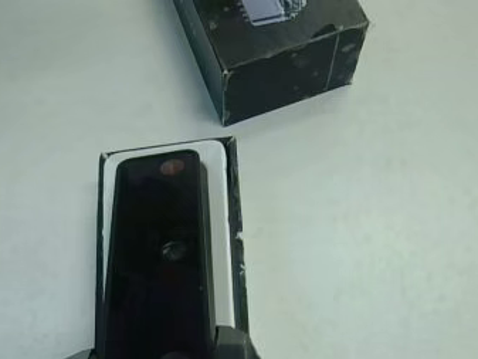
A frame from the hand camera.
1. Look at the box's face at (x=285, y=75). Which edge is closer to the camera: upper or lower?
Upper.
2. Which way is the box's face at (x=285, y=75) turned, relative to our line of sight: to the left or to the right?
Right.
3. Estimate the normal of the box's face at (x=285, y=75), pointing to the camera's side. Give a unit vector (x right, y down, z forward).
x=0.34, y=0.73, z=-0.59
